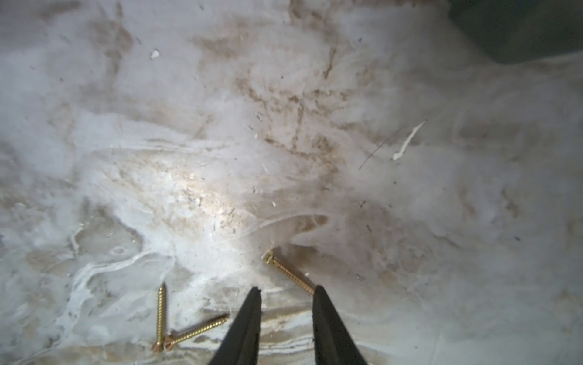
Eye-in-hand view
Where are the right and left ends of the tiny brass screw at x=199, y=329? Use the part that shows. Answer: x=229, y=315 and x=164, y=346
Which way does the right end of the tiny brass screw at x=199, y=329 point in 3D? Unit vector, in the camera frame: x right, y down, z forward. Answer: x=0.90, y=-0.44, z=-0.07
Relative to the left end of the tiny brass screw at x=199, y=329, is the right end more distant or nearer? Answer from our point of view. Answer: nearer
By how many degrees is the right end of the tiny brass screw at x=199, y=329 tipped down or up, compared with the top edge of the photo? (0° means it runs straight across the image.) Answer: up by 25°
